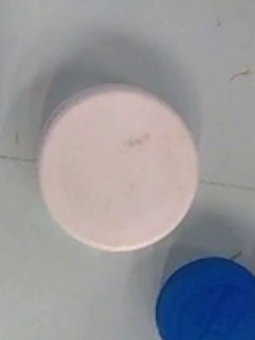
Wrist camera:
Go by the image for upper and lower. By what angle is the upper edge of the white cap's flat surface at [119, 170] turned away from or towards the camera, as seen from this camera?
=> 6 deg towards the camera
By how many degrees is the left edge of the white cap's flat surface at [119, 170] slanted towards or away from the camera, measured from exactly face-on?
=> 3 deg towards the camera
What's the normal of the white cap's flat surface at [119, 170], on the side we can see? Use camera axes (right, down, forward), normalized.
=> x=0.07, y=0.11, z=-0.99
